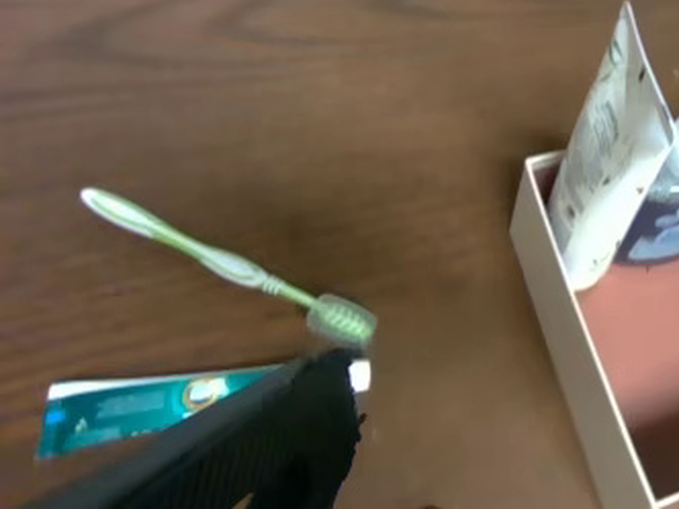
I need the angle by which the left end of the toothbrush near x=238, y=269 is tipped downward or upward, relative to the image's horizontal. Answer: Up by 25°
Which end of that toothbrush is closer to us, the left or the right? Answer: Right
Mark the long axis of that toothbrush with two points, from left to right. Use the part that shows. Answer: x=79, y=194 and x=373, y=334
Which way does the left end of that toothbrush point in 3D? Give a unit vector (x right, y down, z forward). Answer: [-0.81, -0.43, 0.40]
